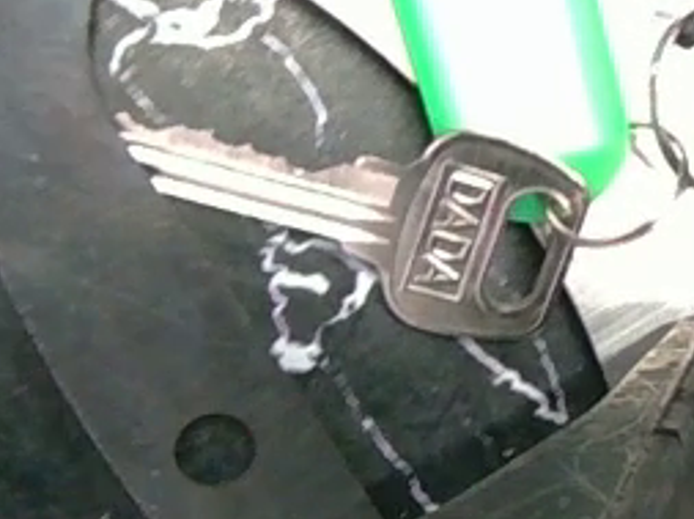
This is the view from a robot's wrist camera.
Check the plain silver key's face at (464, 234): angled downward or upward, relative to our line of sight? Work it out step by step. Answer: Normal (right, down, forward): [0.03, 0.27, -0.96]
Result: down
